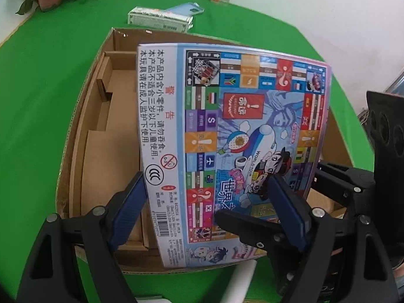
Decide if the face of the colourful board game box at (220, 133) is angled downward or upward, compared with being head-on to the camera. down
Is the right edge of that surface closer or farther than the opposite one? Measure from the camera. farther
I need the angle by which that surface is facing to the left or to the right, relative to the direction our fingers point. right by 7 deg
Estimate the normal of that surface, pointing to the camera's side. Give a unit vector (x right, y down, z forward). x=0.11, y=0.35, z=-0.93
